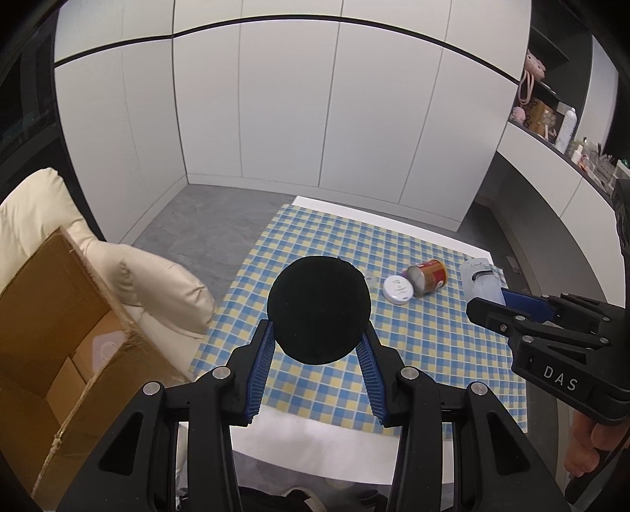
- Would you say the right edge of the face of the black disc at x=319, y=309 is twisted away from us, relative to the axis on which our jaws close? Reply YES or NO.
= NO
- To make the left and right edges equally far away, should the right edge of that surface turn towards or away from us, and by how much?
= turn it 6° away from us
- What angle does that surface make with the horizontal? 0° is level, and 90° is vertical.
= 40°
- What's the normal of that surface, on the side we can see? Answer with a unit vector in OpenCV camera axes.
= [-0.13, -0.09, -0.99]
